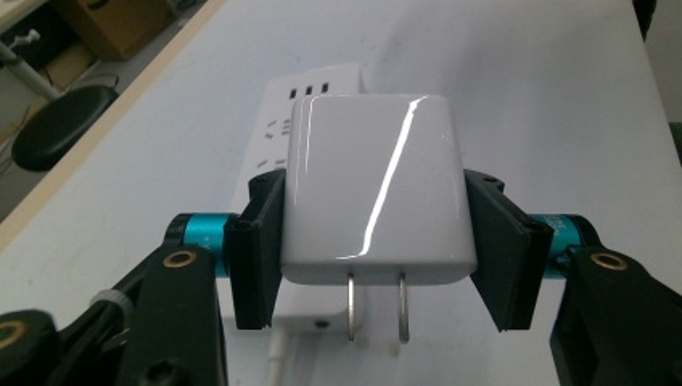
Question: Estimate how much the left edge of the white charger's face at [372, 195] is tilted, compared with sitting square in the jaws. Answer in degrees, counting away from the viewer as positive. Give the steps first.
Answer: Normal (right, down, forward): [-0.05, -0.36, -0.93]
Line between the fingertips: [1.00, 0.00, 0.00]
Result: 3

